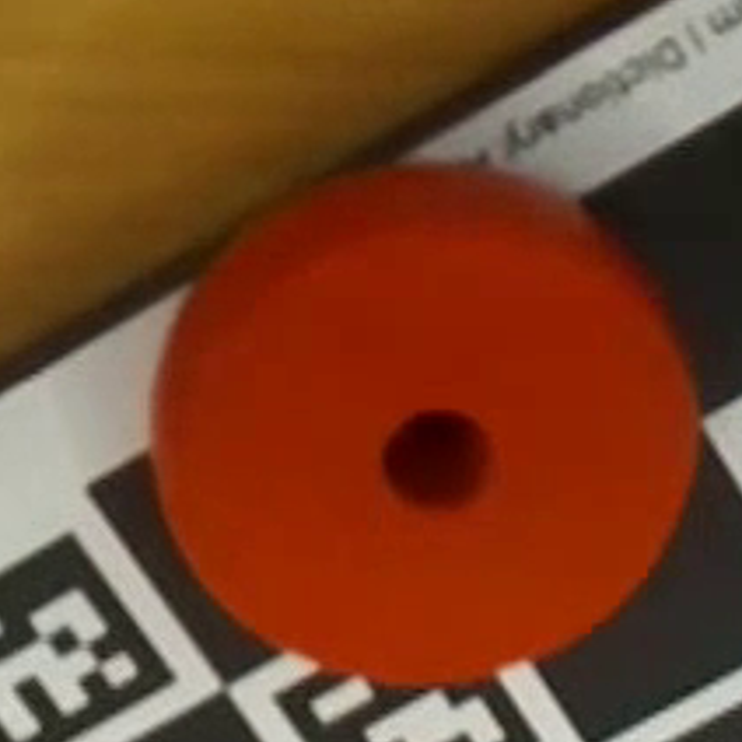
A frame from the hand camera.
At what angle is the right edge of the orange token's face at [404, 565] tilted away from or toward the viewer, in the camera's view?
11° away from the viewer
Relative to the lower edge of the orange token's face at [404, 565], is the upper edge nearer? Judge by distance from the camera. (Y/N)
Y
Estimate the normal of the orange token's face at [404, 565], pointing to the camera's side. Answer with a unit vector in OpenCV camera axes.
[0.15, 0.39, -0.91]
